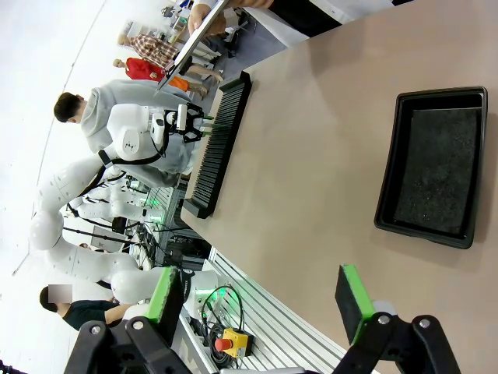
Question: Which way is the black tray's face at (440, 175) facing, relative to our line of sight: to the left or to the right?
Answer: Left.

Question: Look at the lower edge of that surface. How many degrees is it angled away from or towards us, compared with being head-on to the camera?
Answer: Towards by 18 degrees.

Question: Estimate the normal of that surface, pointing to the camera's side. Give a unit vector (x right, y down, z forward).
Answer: x=-0.85, y=-0.26, z=-0.47

